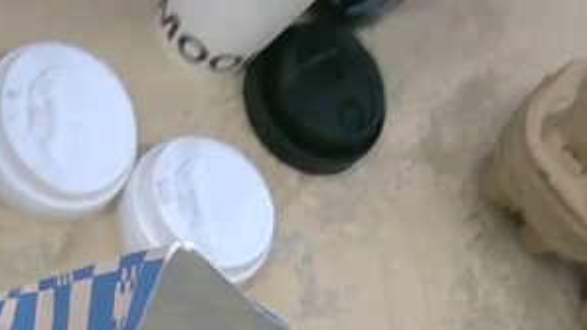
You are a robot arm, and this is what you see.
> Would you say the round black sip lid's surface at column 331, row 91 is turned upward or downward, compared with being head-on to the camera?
up
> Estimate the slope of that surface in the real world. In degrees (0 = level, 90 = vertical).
3 deg
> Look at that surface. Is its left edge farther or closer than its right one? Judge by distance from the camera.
closer
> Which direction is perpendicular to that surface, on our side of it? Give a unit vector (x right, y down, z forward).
[0.51, -0.36, -0.78]
